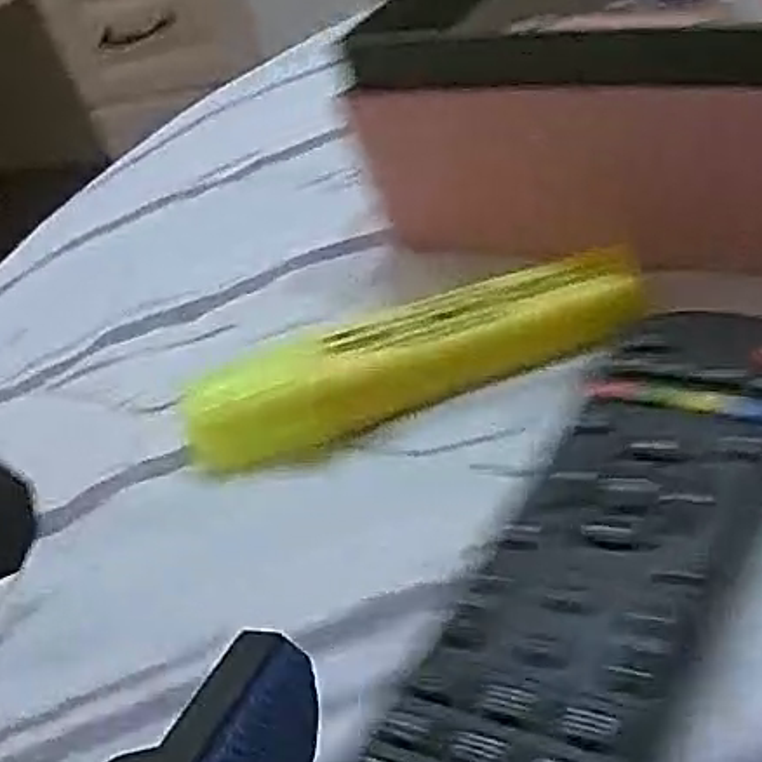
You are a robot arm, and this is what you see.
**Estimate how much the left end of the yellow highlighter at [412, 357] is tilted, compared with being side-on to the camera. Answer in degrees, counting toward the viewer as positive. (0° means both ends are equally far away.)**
-5

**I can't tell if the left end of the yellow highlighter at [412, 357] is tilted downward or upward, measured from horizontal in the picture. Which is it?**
Down

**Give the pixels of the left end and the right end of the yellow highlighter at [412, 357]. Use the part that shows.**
[186, 439] and [640, 278]

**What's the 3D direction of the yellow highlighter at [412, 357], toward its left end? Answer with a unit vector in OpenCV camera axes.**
x=-0.94, y=0.33, z=0.11

